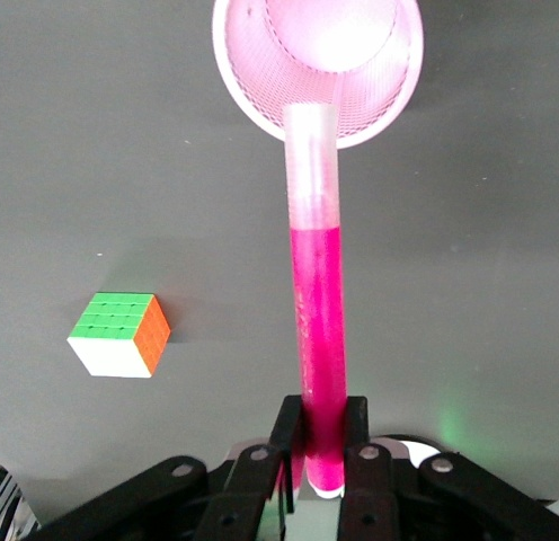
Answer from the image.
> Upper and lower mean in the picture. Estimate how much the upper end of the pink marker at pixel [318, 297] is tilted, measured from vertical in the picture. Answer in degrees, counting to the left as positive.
4
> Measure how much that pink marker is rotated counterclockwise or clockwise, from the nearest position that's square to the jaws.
CCW by 1 deg.
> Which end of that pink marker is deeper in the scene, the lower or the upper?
Lower.
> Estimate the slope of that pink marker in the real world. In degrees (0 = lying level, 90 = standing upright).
28 deg.
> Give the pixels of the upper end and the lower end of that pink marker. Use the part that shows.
[305, 103] and [331, 497]
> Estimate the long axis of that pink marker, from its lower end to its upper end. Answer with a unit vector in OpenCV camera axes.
[-0.08, -0.97, -0.23]
